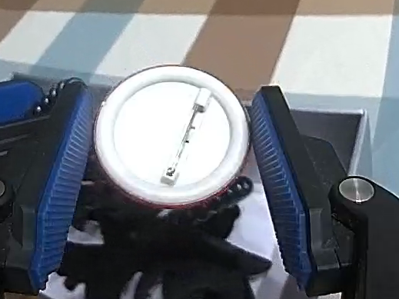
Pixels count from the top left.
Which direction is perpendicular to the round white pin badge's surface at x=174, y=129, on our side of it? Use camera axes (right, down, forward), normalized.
[0.09, -0.25, -0.96]
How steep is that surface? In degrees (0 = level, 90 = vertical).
31°
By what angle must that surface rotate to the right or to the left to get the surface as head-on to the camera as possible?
turn it left by 2°
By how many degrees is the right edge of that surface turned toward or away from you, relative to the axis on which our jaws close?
away by 2°
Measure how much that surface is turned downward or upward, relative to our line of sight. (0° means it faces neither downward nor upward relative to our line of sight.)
up by 17°
